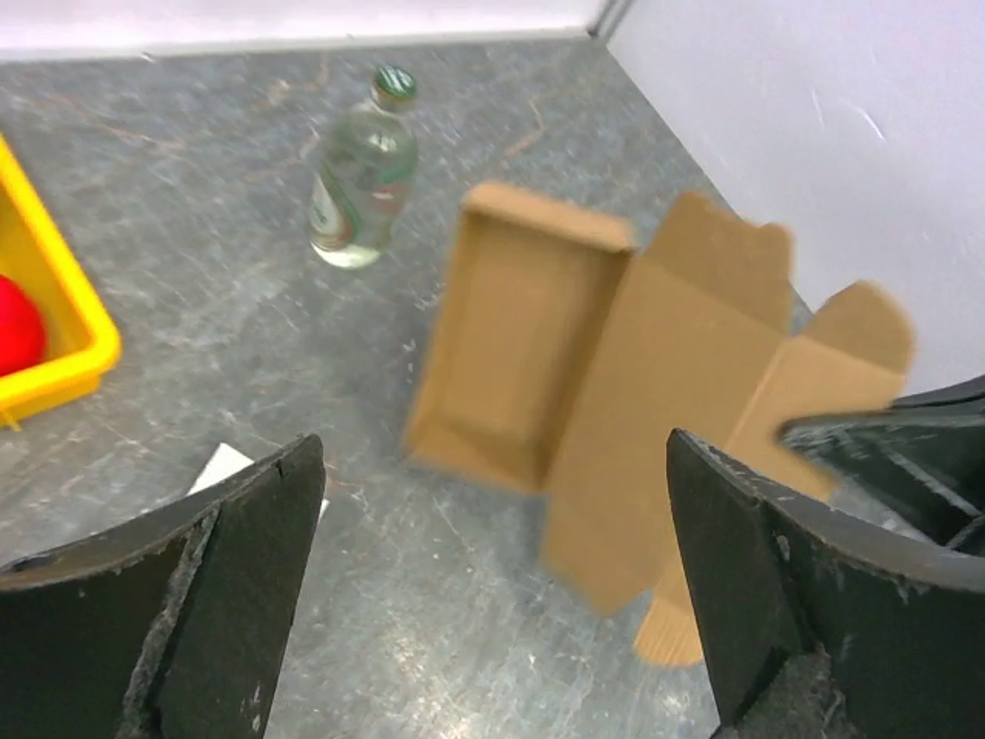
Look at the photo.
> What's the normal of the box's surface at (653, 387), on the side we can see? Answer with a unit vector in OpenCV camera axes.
[-0.59, 0.24, -0.77]
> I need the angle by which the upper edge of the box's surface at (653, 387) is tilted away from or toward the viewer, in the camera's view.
17° toward the viewer
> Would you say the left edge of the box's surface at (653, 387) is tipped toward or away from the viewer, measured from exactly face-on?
away from the viewer
